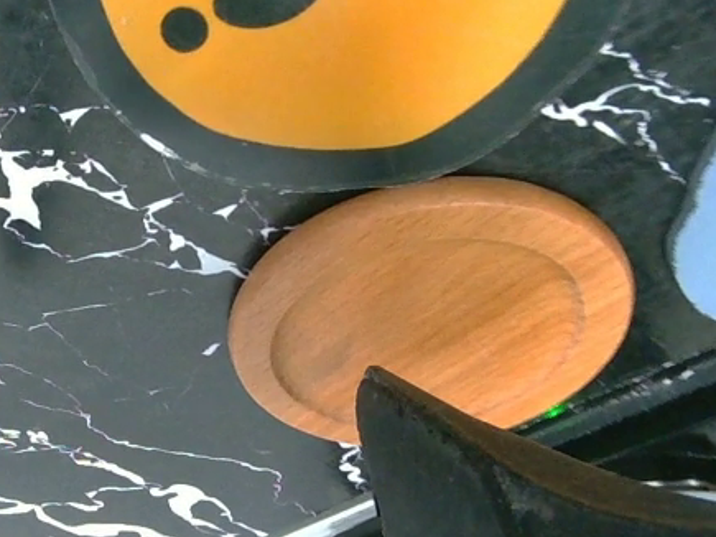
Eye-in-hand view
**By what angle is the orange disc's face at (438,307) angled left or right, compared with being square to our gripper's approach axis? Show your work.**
Normal (right, down, forward): x=0.12, y=0.69, z=-0.72
Fingers: x=-0.17, y=-0.74, z=0.65
Result: left by 4 degrees

